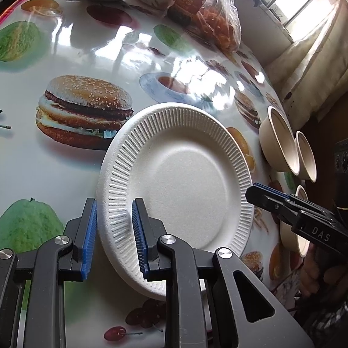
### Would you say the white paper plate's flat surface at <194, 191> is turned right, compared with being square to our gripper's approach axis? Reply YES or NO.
YES

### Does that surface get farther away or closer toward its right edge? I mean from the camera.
farther away

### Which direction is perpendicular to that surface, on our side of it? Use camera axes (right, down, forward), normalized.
[0.58, -0.17, -0.80]

